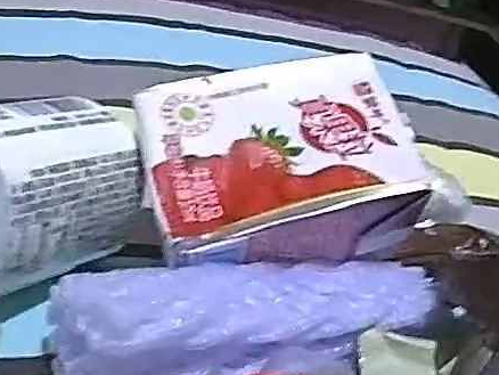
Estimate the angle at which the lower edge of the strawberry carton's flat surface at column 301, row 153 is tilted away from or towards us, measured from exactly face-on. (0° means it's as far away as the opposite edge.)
36 degrees towards.
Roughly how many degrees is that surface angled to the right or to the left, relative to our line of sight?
0 degrees.
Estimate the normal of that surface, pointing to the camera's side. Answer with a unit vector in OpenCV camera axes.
(-0.06, -0.55, -0.83)
